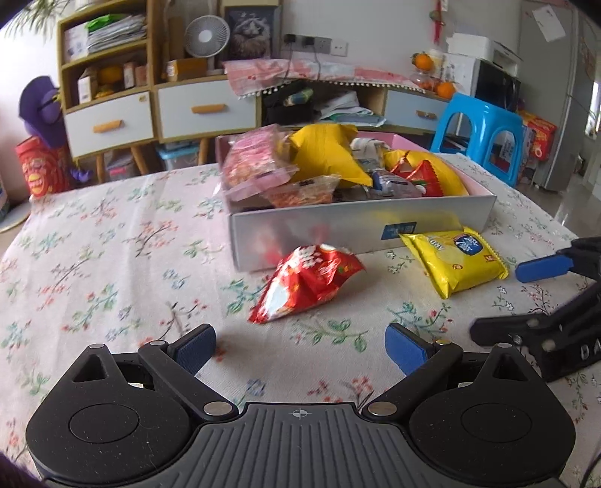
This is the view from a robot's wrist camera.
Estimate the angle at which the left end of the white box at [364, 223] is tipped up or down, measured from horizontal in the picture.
7 deg down
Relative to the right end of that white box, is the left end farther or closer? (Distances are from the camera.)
closer
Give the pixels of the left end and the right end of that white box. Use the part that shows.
[230, 242] and [498, 210]
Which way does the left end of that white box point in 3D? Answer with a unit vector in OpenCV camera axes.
(-0.96, 0.14, -0.25)
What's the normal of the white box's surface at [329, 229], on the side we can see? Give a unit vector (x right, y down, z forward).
(0.27, 0.60, -0.75)
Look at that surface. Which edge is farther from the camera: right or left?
right
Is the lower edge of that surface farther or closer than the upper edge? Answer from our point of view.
farther
